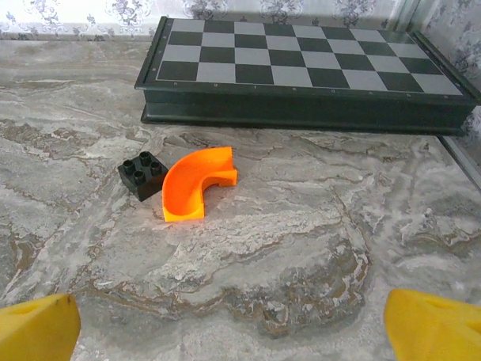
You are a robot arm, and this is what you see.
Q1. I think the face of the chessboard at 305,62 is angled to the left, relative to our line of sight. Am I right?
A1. No

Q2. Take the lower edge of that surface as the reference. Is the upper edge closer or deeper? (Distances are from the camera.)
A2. Deeper

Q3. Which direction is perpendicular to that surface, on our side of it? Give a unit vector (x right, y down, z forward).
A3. [0.08, -0.67, -0.74]

